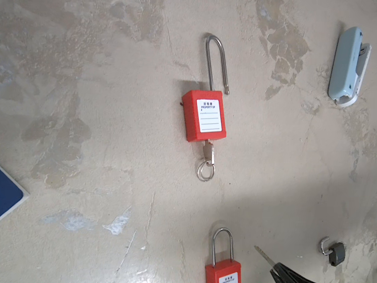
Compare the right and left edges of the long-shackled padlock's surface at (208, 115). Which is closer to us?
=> the left edge
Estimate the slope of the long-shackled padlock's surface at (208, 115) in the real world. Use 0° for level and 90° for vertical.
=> 1°
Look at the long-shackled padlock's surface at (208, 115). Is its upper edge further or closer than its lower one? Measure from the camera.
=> further
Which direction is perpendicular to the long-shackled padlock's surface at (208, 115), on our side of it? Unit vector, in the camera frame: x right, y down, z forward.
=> (0.47, -0.14, -0.87)
